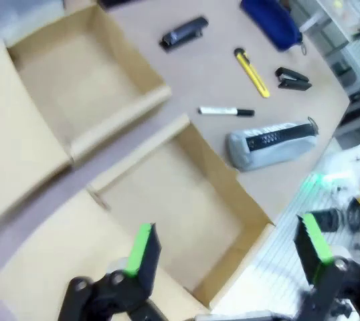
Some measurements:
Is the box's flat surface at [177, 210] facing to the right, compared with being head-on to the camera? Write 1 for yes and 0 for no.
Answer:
1
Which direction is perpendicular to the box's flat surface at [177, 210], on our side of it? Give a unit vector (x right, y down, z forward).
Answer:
[0.39, -0.25, -0.89]
